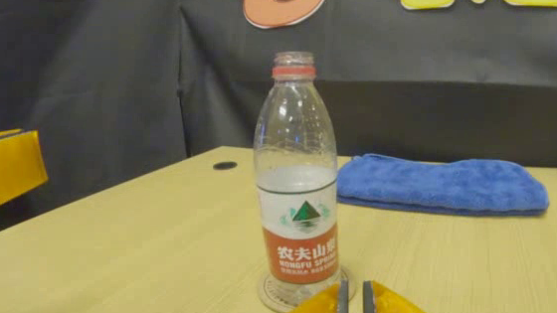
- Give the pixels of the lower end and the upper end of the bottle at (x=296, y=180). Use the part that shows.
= (x=307, y=308) and (x=292, y=52)
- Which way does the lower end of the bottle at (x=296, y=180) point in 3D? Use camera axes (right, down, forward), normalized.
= (0.05, 0.99, 0.14)
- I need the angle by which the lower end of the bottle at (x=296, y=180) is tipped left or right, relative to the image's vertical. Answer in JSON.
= {"direction": "right", "degrees": 3}
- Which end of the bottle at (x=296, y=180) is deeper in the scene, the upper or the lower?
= lower
